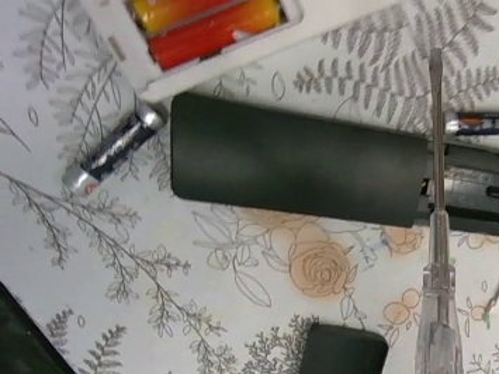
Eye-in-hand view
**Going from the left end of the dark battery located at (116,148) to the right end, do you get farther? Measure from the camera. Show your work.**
Ends: right (160,108); left (71,190)
Axis, left to right (right, down, forward): x=0.73, y=-0.67, z=-0.15
Result: No

